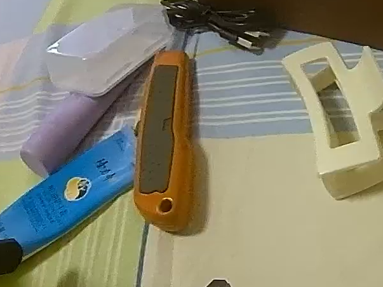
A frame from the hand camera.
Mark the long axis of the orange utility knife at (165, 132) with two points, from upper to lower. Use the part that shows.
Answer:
(175, 32) and (160, 231)
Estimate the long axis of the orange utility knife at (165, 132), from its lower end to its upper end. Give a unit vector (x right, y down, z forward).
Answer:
[0.01, -0.75, 0.66]
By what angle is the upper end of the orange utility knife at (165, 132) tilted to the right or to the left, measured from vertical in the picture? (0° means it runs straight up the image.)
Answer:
Right by 4 deg
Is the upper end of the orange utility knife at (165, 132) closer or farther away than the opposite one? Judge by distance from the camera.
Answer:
Farther away
